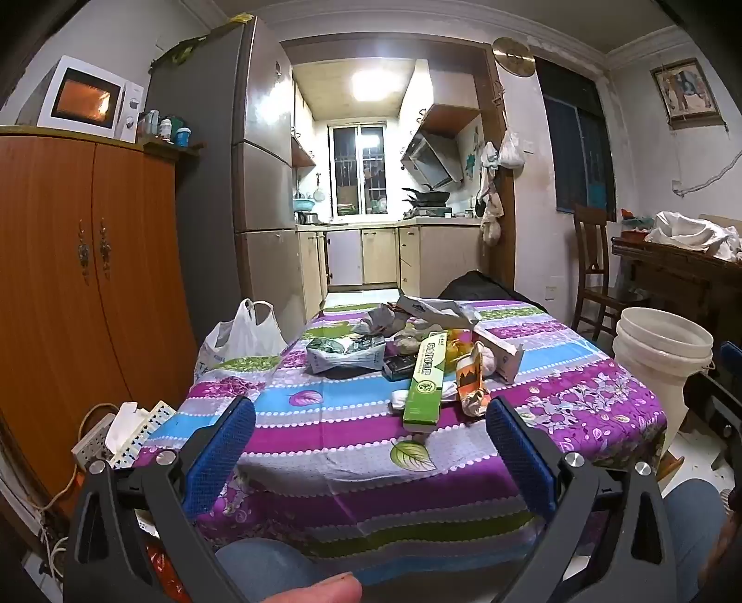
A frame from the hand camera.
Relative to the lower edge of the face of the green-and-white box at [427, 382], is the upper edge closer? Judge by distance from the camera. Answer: No
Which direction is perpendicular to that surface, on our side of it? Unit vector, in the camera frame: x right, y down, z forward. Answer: (-0.15, -0.90, -0.41)
